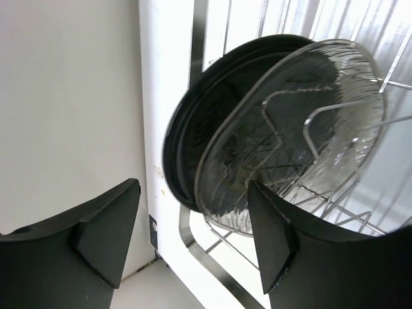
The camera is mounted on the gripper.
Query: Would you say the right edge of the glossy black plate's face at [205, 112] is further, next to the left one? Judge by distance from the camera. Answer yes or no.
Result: Yes
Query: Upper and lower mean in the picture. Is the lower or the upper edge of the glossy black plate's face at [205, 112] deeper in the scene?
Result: The lower edge
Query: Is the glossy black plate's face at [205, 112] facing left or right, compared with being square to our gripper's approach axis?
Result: Right
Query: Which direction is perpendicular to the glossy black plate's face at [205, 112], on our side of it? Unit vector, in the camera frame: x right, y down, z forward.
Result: (0.37, 0.54, -0.76)
